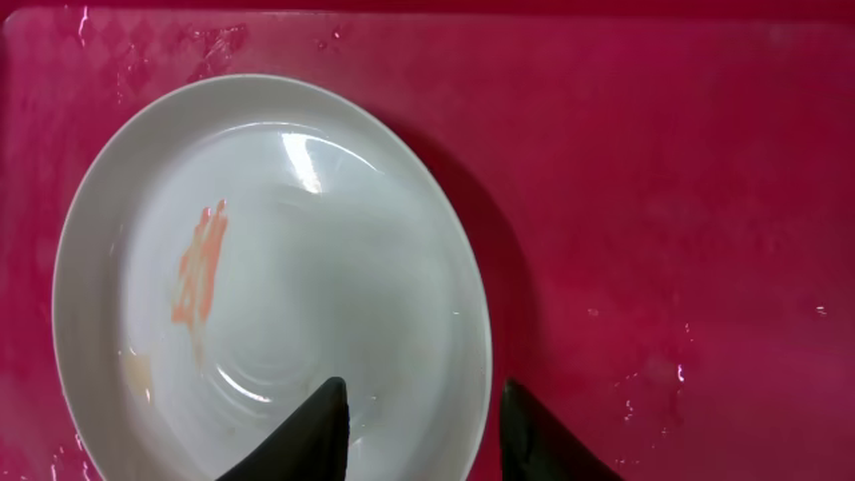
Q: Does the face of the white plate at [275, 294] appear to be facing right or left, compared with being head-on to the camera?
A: left
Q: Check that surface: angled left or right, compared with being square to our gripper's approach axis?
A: left
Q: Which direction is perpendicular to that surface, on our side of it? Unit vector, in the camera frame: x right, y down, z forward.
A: x=-0.30, y=0.04, z=-0.95
